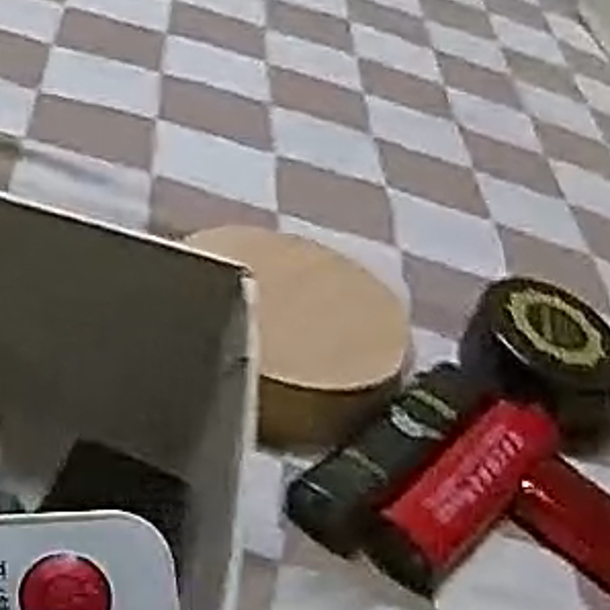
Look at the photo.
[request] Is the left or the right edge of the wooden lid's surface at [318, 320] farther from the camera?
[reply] The right edge
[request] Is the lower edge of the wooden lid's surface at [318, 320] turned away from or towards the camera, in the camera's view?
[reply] Towards the camera
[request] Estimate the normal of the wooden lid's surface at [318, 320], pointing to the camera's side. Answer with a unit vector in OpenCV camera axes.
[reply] (0.31, -0.79, -0.53)
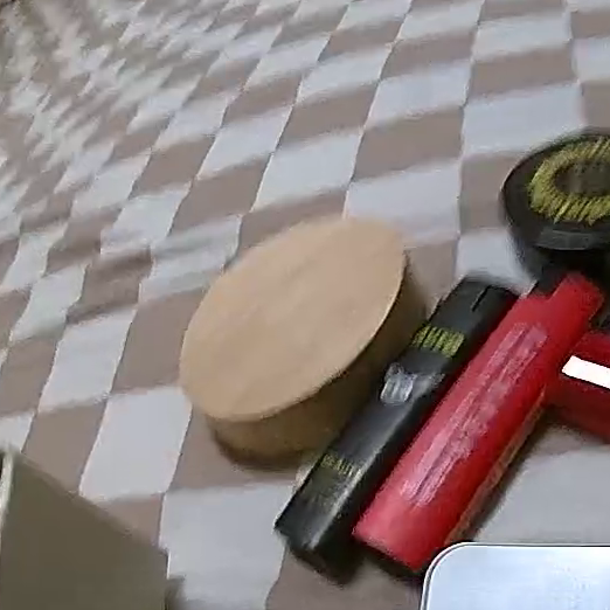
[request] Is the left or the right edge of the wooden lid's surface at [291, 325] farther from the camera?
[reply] The left edge
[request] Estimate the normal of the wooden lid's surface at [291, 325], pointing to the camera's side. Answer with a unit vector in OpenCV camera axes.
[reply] (-0.44, -0.67, -0.60)
